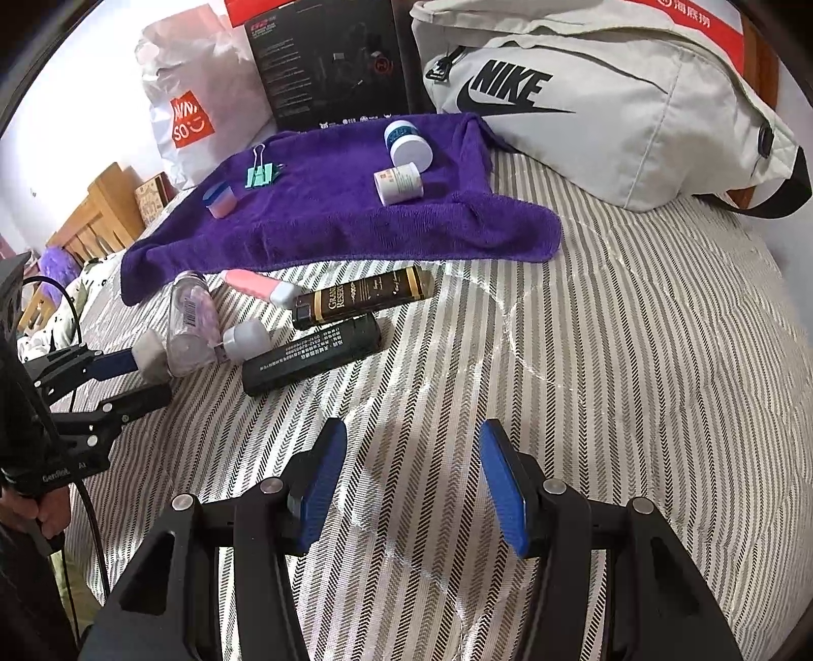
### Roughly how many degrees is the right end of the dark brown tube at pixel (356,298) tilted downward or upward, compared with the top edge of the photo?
up by 15 deg

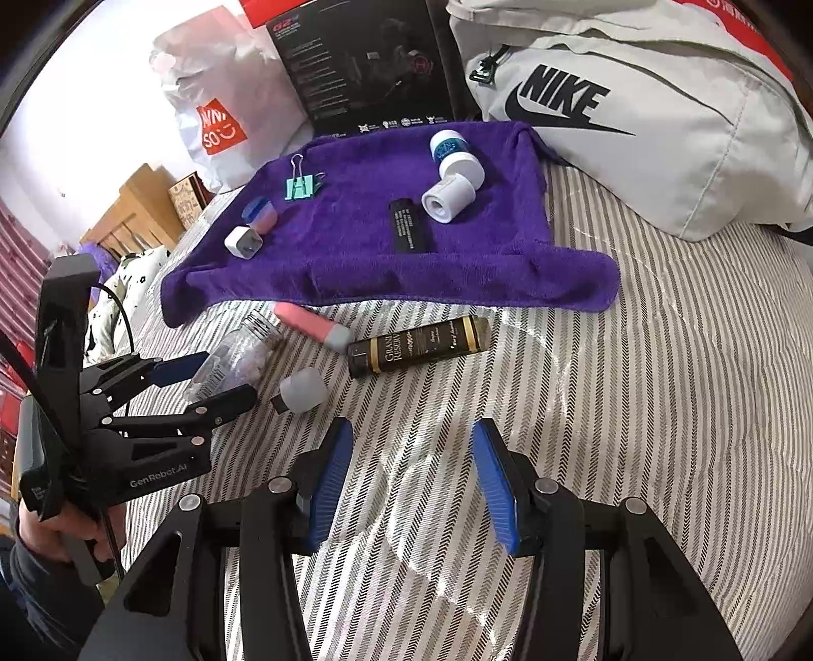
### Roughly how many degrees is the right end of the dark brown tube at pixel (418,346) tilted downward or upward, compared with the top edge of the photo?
up by 14 deg

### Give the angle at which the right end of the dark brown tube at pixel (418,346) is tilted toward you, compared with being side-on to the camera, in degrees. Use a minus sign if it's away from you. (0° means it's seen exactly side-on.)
7

